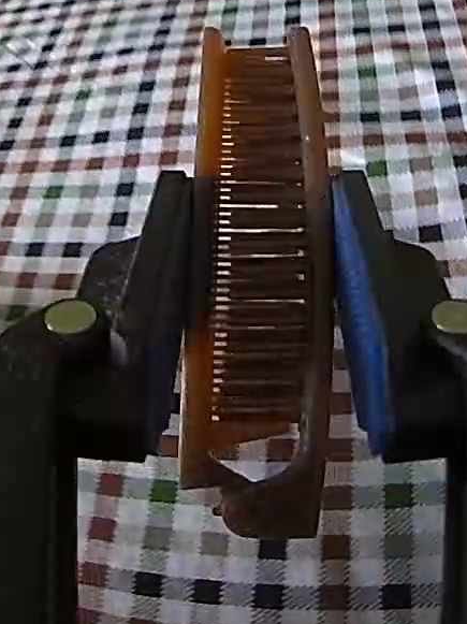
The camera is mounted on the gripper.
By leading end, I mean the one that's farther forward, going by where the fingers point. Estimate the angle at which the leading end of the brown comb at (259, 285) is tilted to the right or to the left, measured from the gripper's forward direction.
4° right.

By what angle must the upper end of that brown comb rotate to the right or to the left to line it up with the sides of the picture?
Turn it 3° left.

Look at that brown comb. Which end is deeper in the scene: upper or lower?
Upper.

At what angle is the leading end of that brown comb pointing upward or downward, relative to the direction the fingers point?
36° up.

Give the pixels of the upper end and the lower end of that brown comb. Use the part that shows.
(272, 27) and (244, 537)

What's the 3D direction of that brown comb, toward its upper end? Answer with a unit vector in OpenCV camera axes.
(0.07, -0.97, 0.23)

